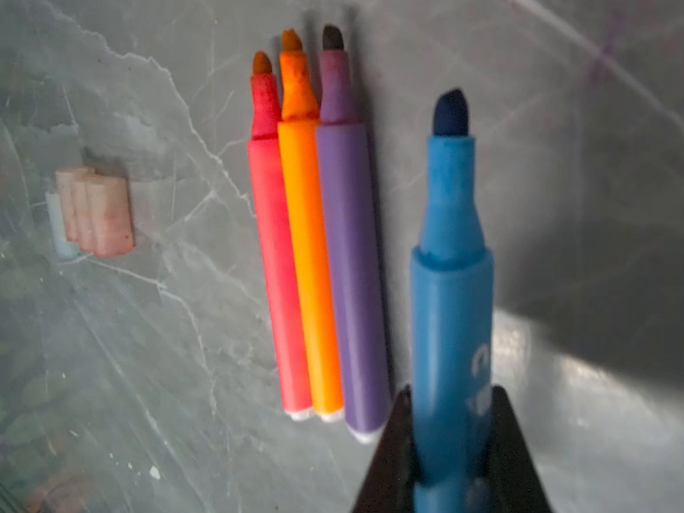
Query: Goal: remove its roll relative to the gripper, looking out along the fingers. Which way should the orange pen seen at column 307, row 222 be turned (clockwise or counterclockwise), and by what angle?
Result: turn it clockwise by 3 degrees
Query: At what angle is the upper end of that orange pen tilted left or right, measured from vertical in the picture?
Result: left by 6 degrees
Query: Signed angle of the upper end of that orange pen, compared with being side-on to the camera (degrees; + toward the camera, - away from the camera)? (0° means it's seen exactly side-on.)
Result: 15
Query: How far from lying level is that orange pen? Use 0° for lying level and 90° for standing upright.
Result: 2 degrees
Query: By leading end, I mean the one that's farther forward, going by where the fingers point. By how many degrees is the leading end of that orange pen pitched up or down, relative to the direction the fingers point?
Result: up by 73 degrees
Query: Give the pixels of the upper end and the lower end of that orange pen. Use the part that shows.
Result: column 288, row 30 and column 327, row 422
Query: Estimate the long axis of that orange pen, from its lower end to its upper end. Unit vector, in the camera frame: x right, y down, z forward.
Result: x=-0.11, y=-0.95, z=-0.30
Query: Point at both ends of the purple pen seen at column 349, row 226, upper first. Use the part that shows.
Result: column 331, row 25 and column 370, row 442
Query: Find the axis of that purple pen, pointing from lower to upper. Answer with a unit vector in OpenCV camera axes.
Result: x=-0.12, y=-0.94, z=-0.31
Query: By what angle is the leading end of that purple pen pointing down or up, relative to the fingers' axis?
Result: up by 73 degrees
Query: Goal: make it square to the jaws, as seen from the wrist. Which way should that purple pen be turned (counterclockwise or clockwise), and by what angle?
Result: turn it clockwise by 3 degrees
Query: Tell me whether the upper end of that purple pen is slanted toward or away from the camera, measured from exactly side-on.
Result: toward
